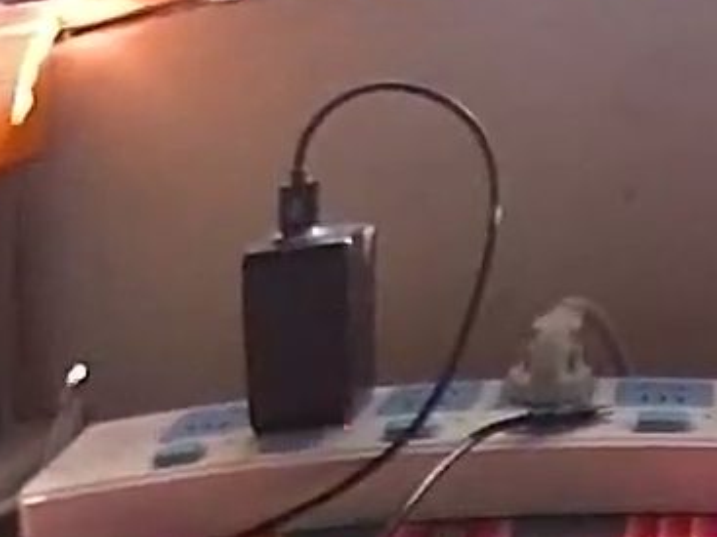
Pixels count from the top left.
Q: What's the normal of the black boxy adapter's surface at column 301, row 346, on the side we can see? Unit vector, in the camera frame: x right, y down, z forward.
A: [-0.15, 0.20, -0.97]
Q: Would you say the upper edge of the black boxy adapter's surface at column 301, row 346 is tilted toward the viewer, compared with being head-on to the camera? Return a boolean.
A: True
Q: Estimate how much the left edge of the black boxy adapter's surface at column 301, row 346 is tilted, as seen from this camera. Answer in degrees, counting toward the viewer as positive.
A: -11
